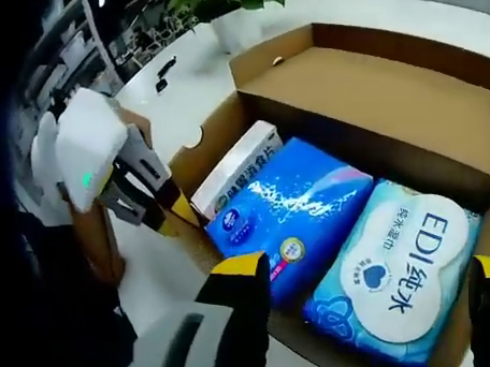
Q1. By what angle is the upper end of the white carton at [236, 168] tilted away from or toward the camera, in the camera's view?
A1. away from the camera by 8°

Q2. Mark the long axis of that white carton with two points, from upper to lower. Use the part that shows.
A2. [275, 127] and [201, 212]

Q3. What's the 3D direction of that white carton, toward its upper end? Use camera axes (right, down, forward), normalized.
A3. x=0.66, y=-0.74, z=0.12

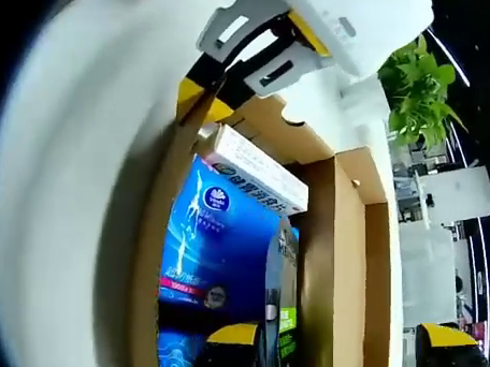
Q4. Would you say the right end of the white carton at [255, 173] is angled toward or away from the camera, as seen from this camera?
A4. away from the camera

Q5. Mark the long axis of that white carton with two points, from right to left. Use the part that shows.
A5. [306, 210] and [205, 136]

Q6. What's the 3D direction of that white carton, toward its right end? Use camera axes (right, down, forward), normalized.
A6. x=0.71, y=0.47, z=0.52

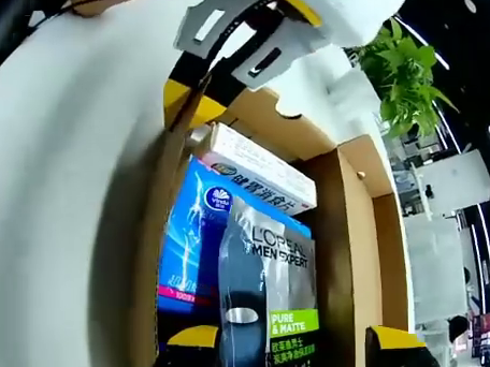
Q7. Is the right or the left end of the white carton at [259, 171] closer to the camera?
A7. the left end

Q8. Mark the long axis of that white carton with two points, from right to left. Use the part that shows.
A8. [314, 207] and [203, 137]

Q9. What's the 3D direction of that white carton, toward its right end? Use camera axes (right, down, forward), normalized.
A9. x=0.75, y=0.43, z=0.50

